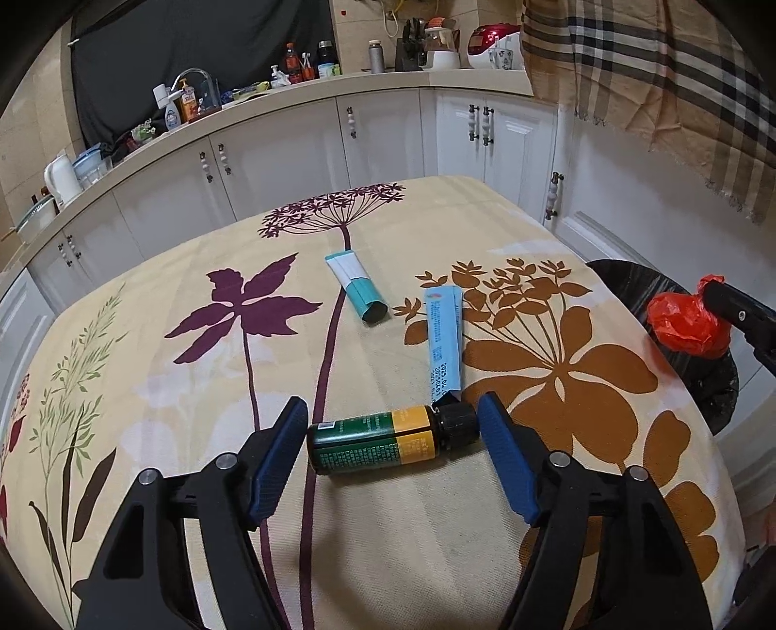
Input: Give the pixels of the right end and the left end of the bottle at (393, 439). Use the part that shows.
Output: (477, 420) and (308, 451)
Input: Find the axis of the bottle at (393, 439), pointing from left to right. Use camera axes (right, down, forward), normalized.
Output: x=0.98, y=-0.15, z=0.08
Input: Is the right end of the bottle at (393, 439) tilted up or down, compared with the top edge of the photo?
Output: Up
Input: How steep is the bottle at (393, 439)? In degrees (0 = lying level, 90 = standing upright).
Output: 3 deg
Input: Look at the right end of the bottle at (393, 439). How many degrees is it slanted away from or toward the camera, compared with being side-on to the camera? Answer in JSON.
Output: {"direction": "away", "degrees": 2}
